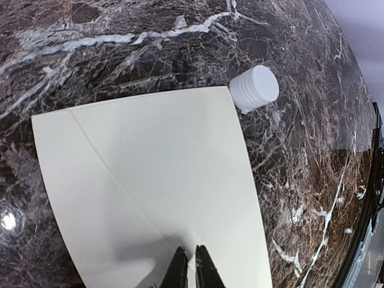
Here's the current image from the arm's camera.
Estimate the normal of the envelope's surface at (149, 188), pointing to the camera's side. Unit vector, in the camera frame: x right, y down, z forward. (0.49, -0.13, -0.86)
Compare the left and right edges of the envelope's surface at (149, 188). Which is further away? the right edge
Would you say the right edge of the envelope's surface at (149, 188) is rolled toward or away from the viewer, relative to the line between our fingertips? away from the viewer
